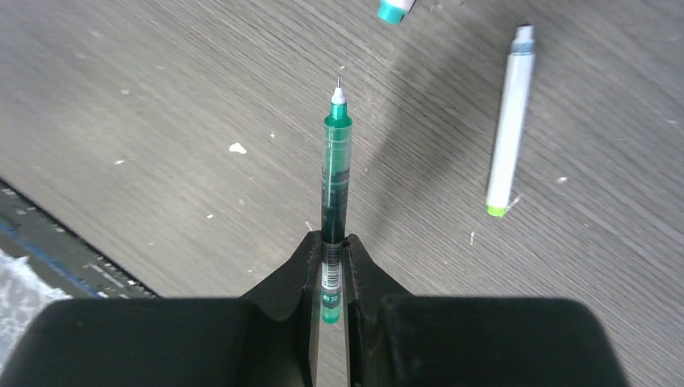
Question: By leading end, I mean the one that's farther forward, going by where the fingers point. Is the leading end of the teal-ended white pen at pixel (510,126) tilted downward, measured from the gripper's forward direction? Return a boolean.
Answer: False

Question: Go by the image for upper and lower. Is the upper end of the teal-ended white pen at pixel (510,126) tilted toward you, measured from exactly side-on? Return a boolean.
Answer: True

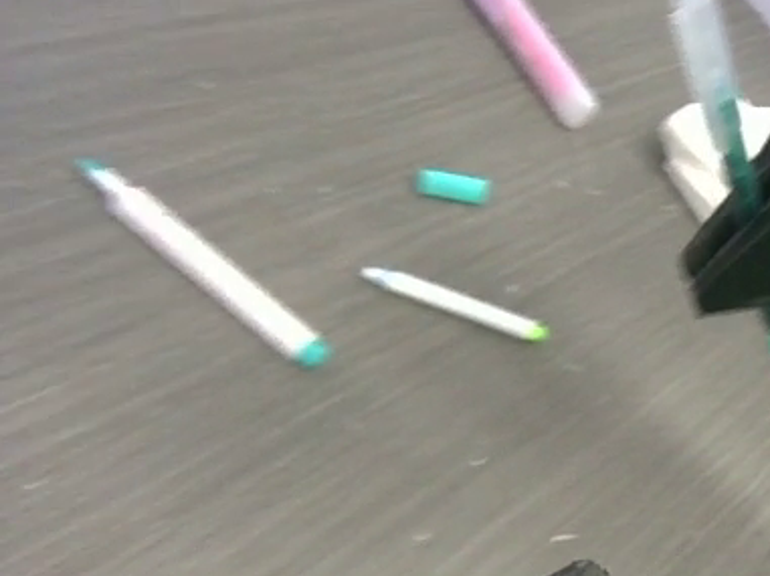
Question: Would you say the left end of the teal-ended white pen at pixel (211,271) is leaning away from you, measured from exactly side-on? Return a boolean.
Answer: True

